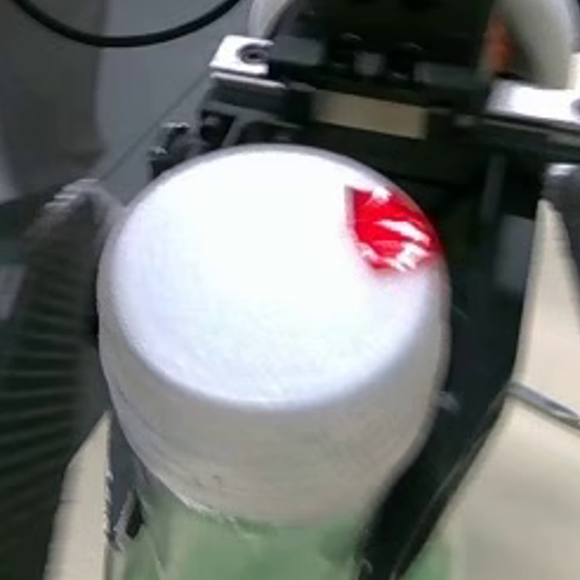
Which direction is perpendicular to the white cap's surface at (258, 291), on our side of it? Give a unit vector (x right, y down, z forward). (0.06, -0.52, -0.85)
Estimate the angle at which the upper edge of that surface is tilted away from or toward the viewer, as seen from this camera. 31° away from the viewer.
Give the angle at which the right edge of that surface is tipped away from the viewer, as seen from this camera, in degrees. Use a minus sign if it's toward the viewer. 2
